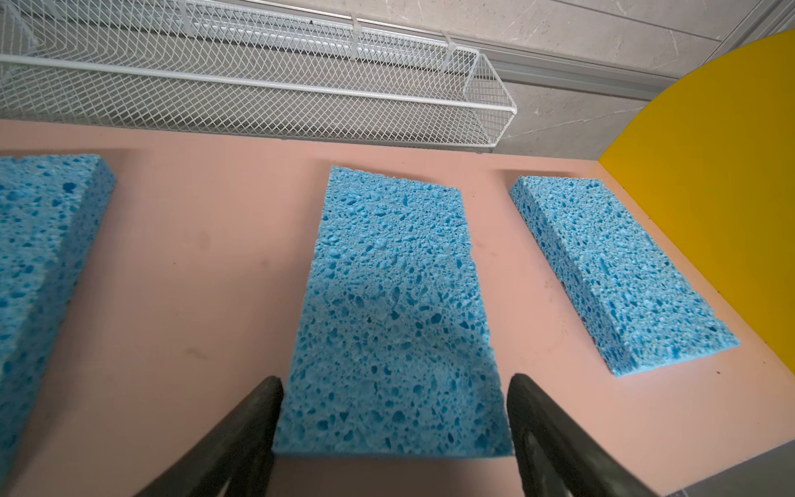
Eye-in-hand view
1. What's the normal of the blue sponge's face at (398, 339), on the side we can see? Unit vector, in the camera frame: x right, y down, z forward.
[0.18, -0.63, -0.75]
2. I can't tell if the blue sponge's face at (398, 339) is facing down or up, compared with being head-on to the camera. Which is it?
up
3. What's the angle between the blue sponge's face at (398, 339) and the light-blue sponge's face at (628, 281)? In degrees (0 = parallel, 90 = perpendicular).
3 deg
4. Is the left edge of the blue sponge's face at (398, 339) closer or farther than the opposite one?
closer
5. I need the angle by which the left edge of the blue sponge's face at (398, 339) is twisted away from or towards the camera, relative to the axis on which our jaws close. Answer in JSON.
{"direction": "towards", "degrees": 10}
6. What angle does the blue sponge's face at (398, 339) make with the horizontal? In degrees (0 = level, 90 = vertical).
4 deg
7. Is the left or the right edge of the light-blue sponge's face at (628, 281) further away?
right
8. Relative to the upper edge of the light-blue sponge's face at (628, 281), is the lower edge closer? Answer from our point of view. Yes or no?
yes
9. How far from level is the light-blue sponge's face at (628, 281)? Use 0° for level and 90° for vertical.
1 deg
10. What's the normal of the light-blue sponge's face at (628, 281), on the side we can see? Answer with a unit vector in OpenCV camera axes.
[0.20, -0.59, -0.78]
